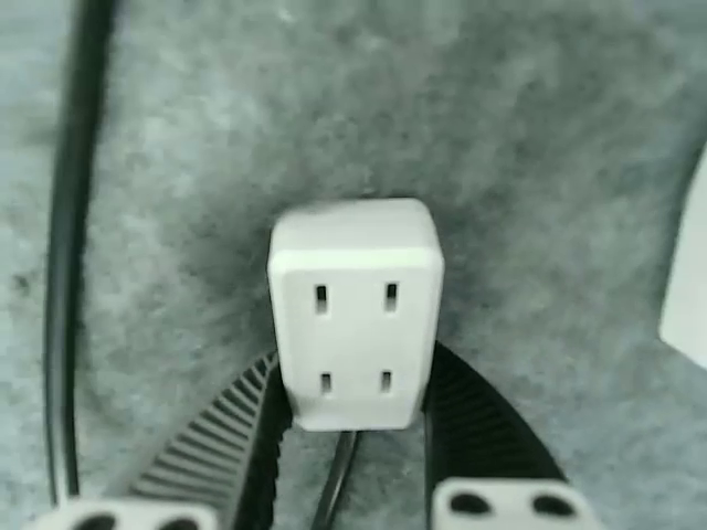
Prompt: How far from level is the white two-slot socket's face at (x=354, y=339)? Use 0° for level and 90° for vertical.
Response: 12°

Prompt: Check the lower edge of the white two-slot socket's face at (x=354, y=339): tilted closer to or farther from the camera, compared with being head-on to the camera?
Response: farther

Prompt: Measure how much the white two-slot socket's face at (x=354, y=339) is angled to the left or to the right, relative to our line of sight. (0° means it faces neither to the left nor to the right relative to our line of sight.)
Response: left by 1°

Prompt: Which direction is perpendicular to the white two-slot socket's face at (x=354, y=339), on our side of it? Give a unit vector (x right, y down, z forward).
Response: x=-0.02, y=0.62, z=-0.78

